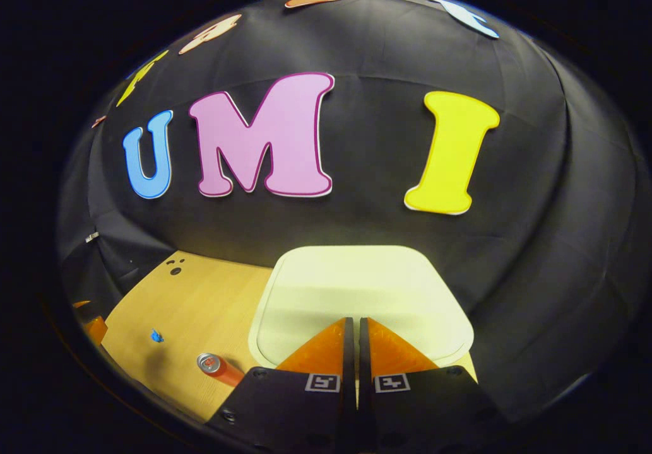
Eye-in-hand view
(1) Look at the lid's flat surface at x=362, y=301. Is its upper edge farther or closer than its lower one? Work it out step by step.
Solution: Normal (right, down, forward): (-0.04, -0.91, -0.41)
Result: farther
